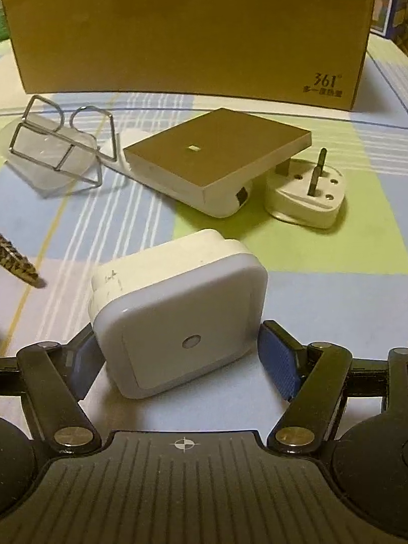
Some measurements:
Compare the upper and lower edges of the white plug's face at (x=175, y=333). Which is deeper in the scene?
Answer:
The lower edge.
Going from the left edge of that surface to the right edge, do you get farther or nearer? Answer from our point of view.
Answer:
Farther.
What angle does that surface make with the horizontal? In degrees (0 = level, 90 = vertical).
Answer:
78°.
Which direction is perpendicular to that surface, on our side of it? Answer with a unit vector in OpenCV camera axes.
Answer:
x=0.43, y=0.60, z=-0.68
